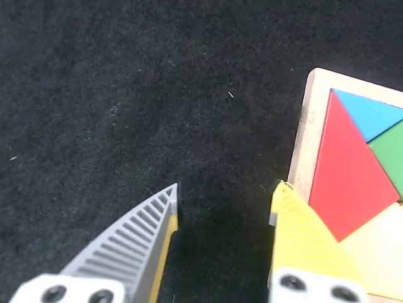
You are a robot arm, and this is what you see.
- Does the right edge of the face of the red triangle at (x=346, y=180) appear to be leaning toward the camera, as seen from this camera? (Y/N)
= N
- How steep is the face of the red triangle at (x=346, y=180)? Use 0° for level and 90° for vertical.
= 0°.
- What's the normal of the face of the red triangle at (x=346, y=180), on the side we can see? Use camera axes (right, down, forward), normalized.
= [0.12, -0.12, -0.98]
